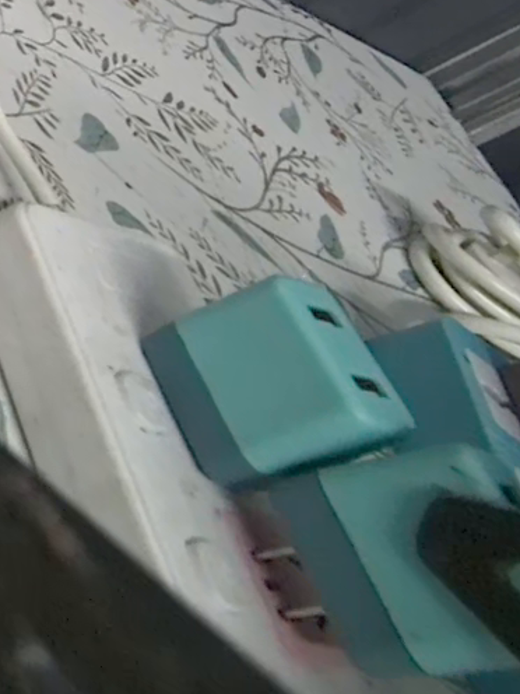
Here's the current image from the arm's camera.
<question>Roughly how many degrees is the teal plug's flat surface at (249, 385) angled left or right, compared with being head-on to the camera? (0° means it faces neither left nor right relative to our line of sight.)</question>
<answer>30 degrees left</answer>
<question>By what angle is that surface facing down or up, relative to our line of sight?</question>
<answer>1 degree up</answer>
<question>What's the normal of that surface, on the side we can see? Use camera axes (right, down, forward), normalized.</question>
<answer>[-0.50, -0.03, -0.87]</answer>
